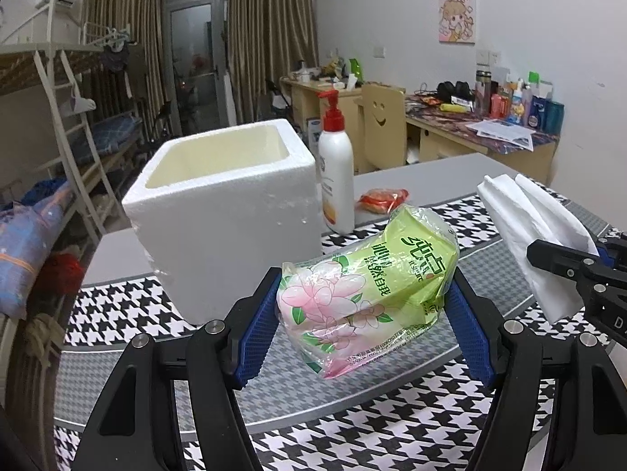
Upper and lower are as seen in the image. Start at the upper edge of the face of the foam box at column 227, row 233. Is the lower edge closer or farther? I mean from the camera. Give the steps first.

Normal (right, down, forward): (0.26, 0.56, -0.79)
Result: farther

